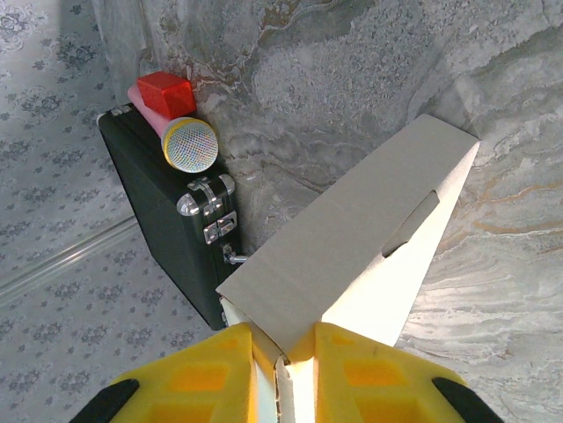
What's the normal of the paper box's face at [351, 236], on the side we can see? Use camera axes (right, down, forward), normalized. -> x=0.03, y=-0.66, z=-0.75
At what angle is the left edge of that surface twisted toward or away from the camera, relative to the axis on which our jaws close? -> Toward the camera by 3°.
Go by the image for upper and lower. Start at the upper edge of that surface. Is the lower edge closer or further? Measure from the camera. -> Closer.
